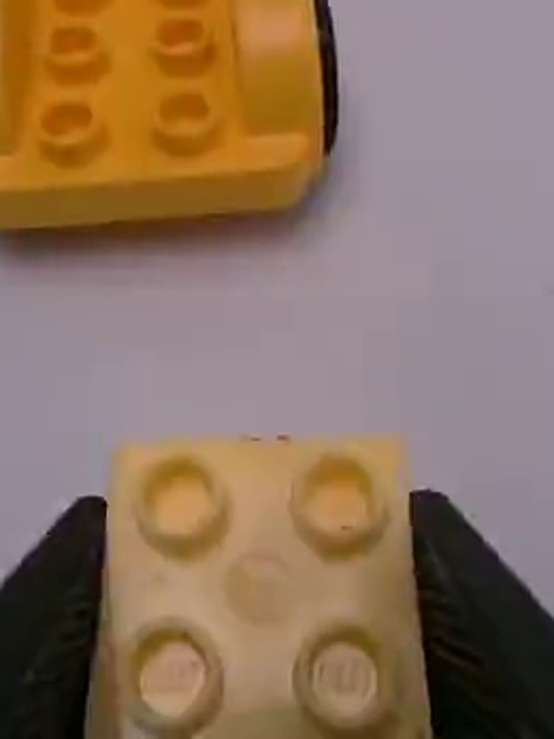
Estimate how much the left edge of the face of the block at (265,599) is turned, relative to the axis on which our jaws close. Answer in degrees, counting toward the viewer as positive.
1

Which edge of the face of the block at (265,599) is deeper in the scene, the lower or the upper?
Upper

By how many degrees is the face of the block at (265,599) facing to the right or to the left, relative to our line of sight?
0 degrees

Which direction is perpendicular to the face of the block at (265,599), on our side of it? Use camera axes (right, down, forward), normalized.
[0.01, -0.38, -0.92]

